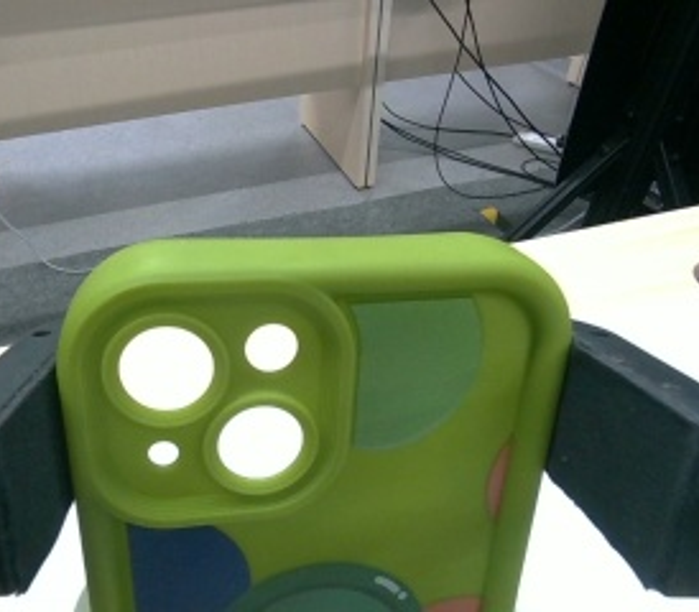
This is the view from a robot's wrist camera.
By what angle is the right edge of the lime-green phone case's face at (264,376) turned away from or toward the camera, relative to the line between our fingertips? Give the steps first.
Normal (right, down, forward): (0.25, 0.29, -0.93)
Line between the fingertips: (0.99, 0.00, 0.15)
Result: 6° away from the camera

